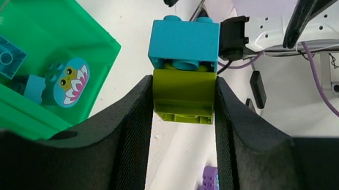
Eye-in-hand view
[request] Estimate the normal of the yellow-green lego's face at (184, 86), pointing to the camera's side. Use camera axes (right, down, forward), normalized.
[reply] [-0.10, 0.32, -0.94]
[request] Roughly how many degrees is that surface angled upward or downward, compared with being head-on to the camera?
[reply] 17° downward
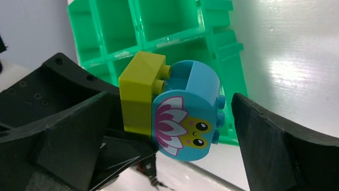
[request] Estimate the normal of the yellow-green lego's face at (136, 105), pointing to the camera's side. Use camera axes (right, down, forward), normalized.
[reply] [-0.26, 0.61, -0.75]
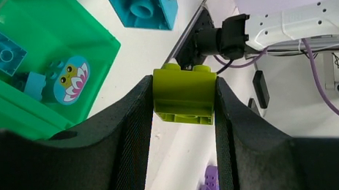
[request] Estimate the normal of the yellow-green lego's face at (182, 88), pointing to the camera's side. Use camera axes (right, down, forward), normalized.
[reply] [-0.15, 0.16, -0.98]
